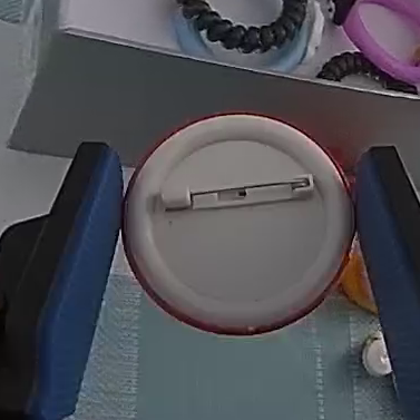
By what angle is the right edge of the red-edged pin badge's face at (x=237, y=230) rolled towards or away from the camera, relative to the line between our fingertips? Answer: 0 degrees
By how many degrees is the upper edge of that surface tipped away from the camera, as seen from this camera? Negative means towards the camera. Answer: 13
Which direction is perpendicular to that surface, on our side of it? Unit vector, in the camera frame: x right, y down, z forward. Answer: x=-0.02, y=-0.25, z=-0.97
